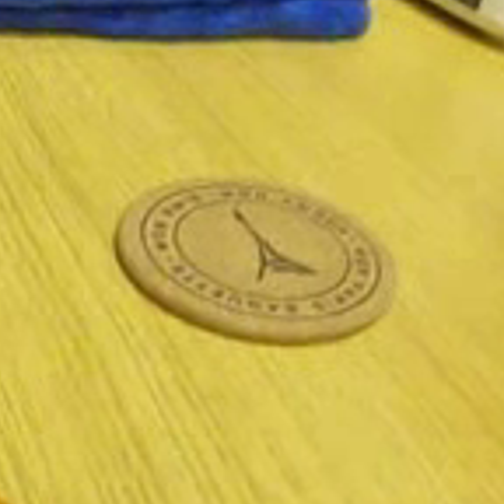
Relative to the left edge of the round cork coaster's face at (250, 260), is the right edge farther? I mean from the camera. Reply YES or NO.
YES
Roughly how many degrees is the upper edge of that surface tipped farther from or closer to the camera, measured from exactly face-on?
56° farther
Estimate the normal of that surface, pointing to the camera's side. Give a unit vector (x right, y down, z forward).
(0.22, -0.82, -0.53)
